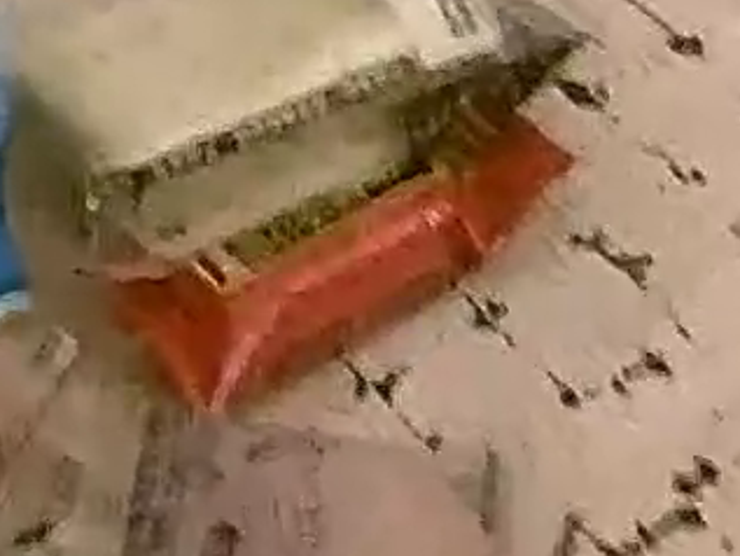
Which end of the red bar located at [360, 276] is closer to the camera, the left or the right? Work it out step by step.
Ends: left [153, 392]; right [565, 159]
Axis, right to left (right, down, forward): x=-0.82, y=0.47, z=-0.34
Result: left

